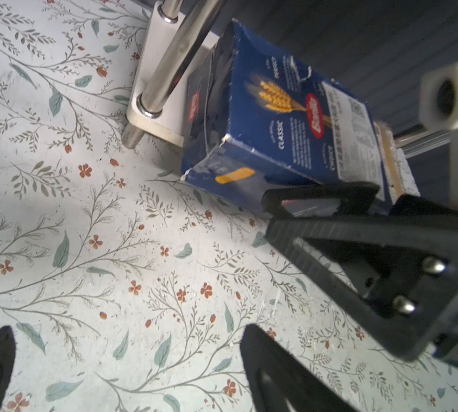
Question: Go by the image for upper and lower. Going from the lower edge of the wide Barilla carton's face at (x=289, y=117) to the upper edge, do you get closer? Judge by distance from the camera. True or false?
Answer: False.

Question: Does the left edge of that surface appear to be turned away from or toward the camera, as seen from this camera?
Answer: Toward the camera.

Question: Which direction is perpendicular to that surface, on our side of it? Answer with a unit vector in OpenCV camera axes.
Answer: (0.64, -0.29, -0.71)

